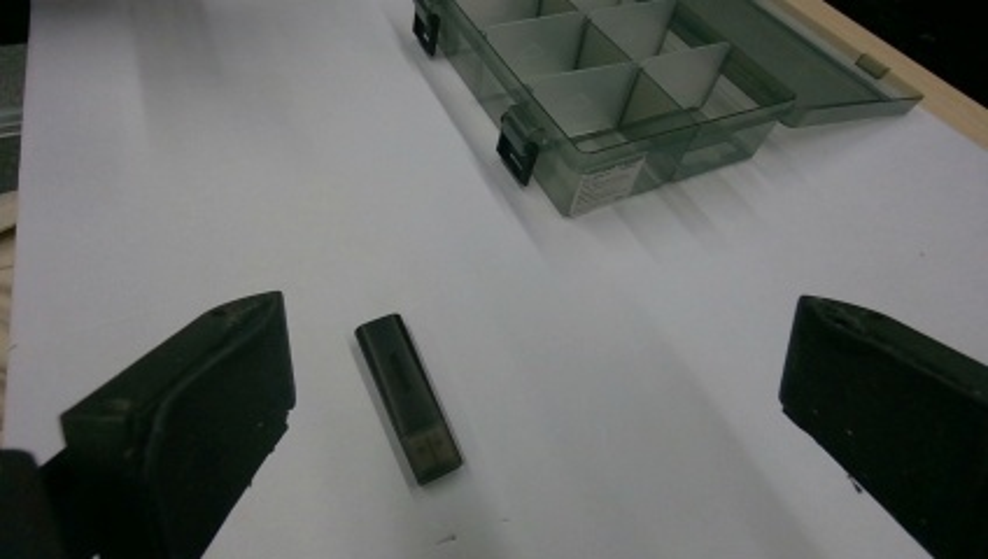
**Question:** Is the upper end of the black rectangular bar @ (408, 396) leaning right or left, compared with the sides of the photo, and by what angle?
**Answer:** 22 deg left

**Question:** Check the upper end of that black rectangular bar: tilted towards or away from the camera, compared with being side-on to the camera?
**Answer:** away from the camera

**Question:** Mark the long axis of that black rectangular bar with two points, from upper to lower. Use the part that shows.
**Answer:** (377, 318) and (440, 476)

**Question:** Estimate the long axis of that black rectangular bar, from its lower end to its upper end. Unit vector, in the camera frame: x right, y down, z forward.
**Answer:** x=-0.43, y=-0.78, z=0.45

